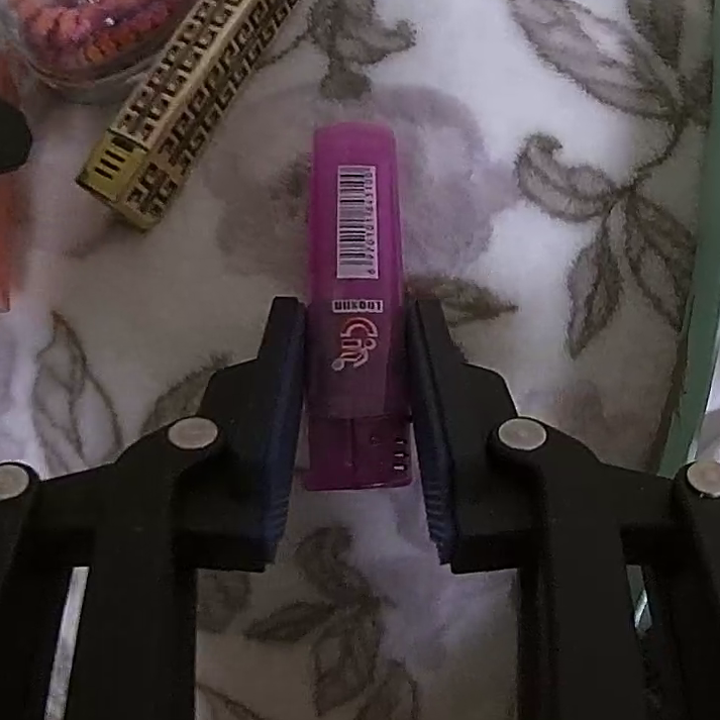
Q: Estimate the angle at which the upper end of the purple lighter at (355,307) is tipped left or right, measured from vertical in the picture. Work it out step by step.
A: Ends: upper (357,123); lower (353,490)
Result: 1 degree right
